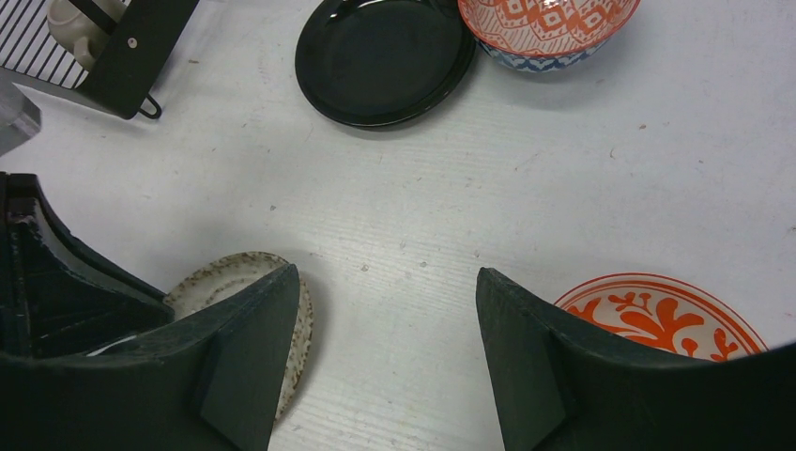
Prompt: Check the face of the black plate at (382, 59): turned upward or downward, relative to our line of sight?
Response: up

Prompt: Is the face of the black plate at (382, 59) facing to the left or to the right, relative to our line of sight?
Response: left

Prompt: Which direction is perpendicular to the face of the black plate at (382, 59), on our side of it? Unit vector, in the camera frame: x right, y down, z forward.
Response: x=-0.21, y=-0.27, z=-0.94

